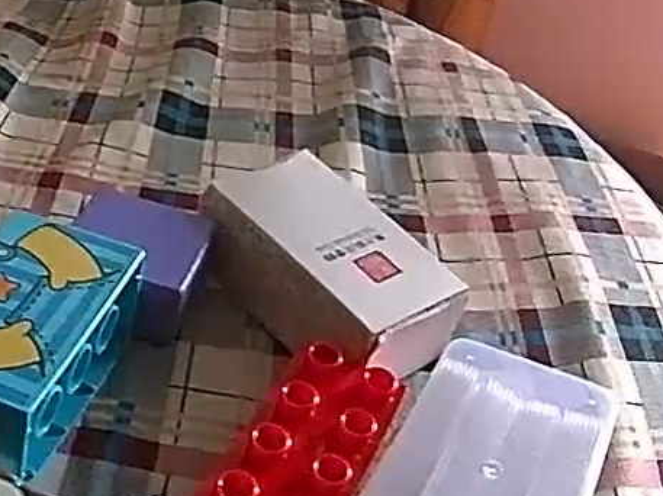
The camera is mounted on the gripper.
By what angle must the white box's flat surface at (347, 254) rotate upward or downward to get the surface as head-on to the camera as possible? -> turn it 54° downward
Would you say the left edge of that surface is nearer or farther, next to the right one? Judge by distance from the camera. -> nearer
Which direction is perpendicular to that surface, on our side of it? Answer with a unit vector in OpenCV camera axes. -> x=0.22, y=-0.79, z=-0.58
